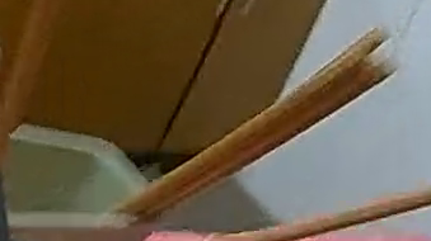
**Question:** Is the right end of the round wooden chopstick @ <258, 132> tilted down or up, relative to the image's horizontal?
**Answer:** up

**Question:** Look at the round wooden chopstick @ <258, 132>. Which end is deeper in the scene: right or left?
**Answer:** the left end

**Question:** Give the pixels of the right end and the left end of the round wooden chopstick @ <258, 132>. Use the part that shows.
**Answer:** <387, 37> and <123, 222>

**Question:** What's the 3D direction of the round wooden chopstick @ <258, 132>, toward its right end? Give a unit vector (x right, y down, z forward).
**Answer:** [0.79, -0.55, -0.28]

